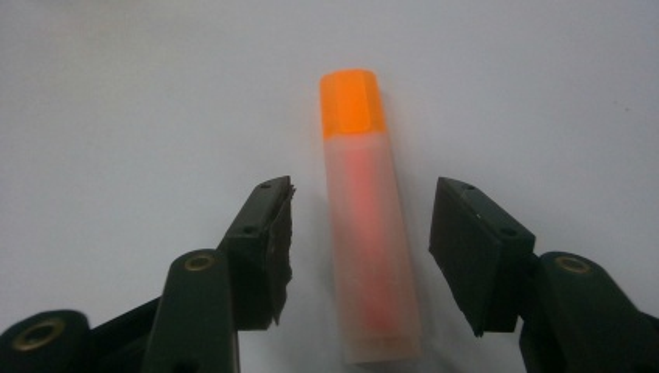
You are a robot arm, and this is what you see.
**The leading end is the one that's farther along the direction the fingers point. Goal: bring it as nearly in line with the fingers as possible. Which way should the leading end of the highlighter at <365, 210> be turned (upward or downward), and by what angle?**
Turn it 47° down.

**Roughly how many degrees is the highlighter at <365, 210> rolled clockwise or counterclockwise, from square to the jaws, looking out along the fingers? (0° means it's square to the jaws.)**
6° CCW.

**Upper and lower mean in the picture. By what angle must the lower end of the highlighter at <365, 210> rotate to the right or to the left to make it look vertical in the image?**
Turn it 8° left.

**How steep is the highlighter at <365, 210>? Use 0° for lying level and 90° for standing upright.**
2°.

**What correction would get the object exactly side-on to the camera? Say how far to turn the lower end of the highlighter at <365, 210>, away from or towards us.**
Turn it 24° away from us.

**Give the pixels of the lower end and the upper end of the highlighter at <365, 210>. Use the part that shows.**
<385, 360> and <346, 69>

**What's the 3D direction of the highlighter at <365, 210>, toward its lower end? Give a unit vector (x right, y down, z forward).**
(0.08, 0.91, -0.42)

